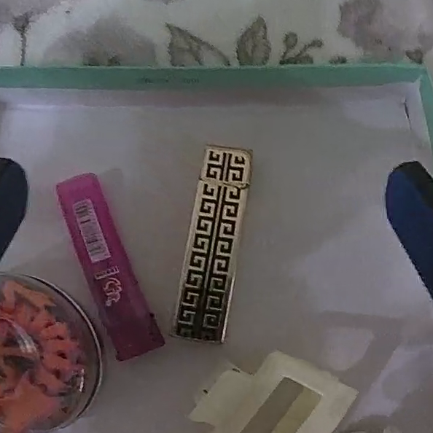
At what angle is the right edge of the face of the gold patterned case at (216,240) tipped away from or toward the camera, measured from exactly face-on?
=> 2 degrees toward
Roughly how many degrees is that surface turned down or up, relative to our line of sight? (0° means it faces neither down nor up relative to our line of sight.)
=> 5 degrees up
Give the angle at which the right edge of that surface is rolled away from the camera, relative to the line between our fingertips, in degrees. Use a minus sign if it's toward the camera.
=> -4
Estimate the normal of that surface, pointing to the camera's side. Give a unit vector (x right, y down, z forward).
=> x=-0.03, y=-0.14, z=-0.99
